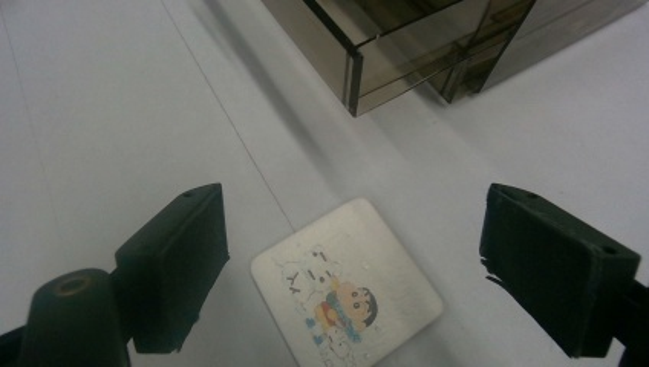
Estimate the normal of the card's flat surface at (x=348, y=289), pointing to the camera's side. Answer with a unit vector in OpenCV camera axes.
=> x=-0.02, y=-0.40, z=-0.92
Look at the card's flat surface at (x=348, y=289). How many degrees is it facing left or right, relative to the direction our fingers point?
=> 2° left
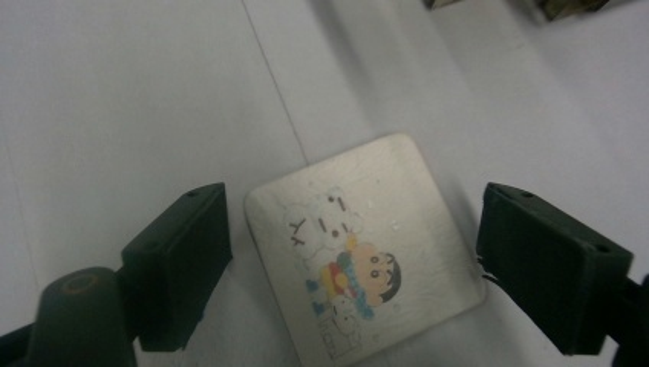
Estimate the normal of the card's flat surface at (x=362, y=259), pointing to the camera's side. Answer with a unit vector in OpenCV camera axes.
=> x=0.02, y=-0.18, z=-0.98
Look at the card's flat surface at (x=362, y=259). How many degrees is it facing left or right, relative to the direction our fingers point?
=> 1° right
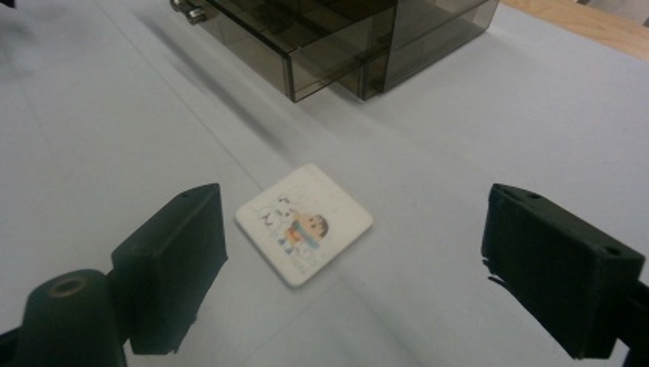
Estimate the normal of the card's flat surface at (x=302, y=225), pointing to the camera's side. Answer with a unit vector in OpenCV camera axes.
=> x=-0.01, y=-0.57, z=-0.82
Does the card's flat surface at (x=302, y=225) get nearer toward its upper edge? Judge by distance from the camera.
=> no
